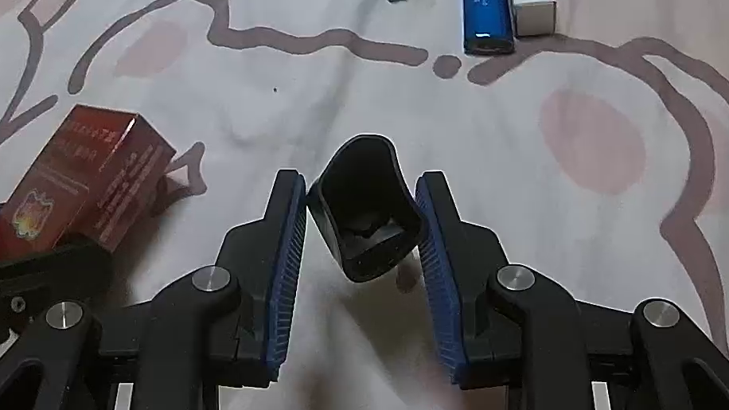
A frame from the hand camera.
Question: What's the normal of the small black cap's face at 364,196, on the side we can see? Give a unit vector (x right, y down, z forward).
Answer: [-0.26, 0.10, -0.96]

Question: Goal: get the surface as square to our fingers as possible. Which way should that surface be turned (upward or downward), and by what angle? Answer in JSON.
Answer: {"turn": "down", "degrees": 25}

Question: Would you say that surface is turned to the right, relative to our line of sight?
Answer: no

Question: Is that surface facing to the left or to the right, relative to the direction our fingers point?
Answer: left

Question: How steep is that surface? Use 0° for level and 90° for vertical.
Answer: 35°

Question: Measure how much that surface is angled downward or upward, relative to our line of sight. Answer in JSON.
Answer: {"direction": "down", "degrees": 5}

